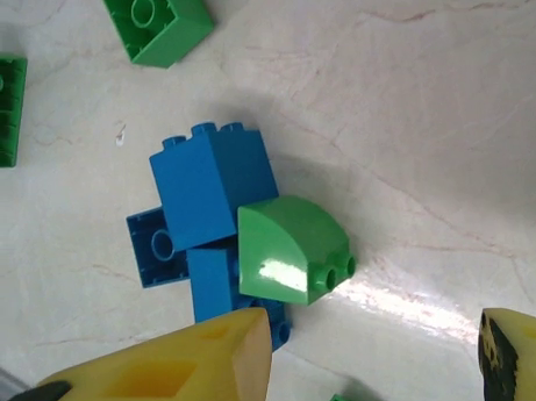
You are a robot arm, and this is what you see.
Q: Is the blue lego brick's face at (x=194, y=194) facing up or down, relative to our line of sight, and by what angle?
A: 10 degrees down.
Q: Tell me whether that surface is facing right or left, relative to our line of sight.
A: Left.
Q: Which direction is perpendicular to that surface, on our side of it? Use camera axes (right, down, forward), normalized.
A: [-0.58, 0.14, -0.80]
